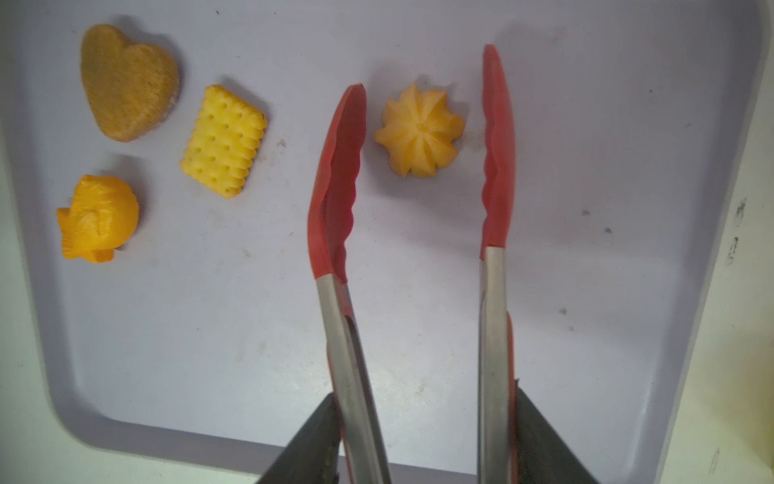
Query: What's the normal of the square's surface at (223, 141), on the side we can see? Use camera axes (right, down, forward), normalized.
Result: (-0.02, 0.15, -0.99)
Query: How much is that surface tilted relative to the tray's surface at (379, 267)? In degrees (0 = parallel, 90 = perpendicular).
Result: 6 deg
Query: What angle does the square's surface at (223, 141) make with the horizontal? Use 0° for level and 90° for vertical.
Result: 6 deg
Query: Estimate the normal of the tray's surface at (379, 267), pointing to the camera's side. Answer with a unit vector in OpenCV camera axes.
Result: (-0.13, 0.13, -0.98)
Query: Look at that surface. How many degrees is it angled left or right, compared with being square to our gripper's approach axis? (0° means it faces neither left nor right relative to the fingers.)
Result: Left by 5 deg
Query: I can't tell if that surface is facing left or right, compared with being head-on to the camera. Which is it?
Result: Left
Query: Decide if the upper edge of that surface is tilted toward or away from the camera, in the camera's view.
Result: Toward
